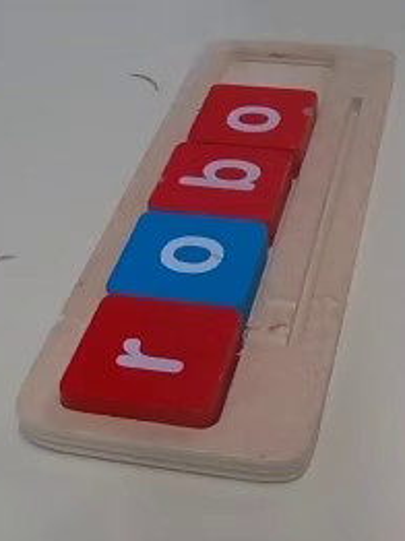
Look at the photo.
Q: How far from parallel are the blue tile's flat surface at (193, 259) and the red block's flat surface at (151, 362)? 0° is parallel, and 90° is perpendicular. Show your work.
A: Normal (right, down, forward): x=-0.03, y=-0.77, z=-0.63
Other normal: x=-0.06, y=-0.76, z=-0.65
Result: 2 deg
